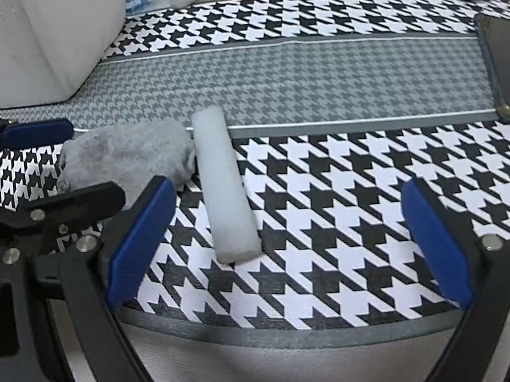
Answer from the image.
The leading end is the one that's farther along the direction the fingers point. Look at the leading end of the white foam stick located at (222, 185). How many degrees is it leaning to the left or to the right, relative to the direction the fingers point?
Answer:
To the left by 20 deg.
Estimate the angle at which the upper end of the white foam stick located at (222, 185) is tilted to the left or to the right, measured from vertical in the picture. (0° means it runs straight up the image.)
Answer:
To the left by 13 deg.
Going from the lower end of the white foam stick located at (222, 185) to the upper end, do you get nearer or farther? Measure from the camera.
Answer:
Farther.
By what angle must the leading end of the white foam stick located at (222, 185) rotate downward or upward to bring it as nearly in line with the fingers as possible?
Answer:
Turn it downward by 24 deg.
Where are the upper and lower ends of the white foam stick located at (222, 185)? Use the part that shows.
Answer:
(206, 108) and (242, 261)
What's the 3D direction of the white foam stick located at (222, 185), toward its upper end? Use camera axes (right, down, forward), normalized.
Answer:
x=-0.25, y=-0.80, z=0.55
